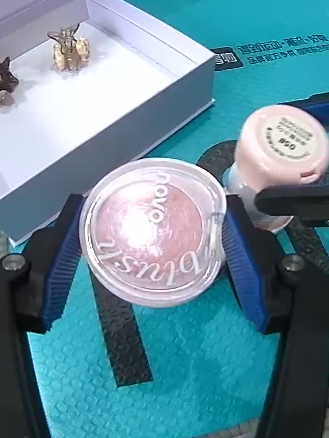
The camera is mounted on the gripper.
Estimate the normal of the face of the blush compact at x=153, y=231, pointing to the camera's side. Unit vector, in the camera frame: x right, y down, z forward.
x=0.12, y=-0.39, z=-0.91
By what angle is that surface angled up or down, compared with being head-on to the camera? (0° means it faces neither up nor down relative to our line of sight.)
Up by 21°.
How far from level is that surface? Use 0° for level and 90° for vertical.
7°.
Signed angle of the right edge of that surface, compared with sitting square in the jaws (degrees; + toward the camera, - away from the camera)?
-4
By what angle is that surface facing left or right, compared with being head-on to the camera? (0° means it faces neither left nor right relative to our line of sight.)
Right by 5°.
